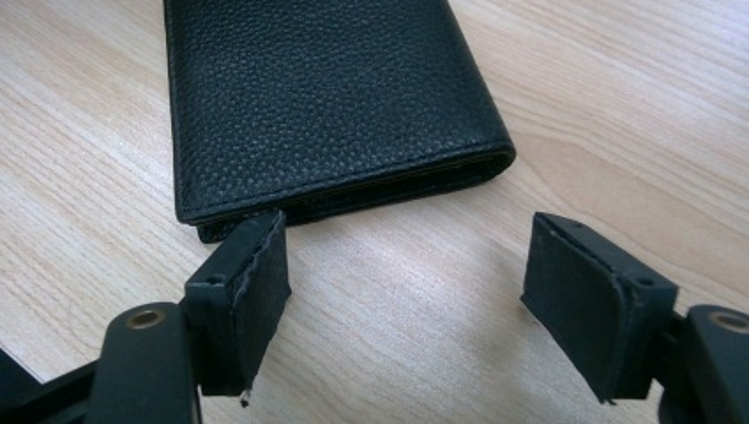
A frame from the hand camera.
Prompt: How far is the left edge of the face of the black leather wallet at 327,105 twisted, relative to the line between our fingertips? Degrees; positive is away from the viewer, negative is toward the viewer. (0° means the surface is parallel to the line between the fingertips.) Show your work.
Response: Normal (right, down, forward): (-0.02, -0.38, -0.92)
Line between the fingertips: (1.00, 0.01, 0.01)
Result: 2

